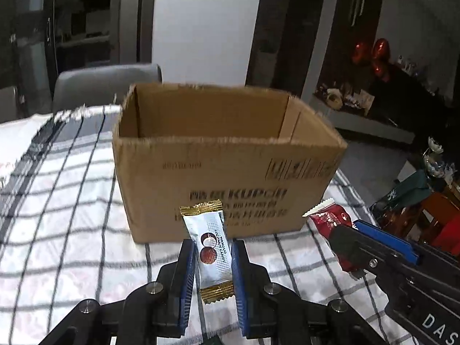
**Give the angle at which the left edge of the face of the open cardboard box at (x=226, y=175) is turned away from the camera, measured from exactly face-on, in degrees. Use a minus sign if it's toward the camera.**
-15

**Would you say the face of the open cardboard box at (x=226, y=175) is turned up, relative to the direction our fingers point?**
No.

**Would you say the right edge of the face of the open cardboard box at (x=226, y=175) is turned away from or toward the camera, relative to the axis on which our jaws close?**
Away from the camera.

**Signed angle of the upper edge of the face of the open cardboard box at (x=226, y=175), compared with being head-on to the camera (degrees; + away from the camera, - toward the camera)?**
-43

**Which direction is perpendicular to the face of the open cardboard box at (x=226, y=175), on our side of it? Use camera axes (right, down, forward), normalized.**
(0.21, 0.65, -0.73)

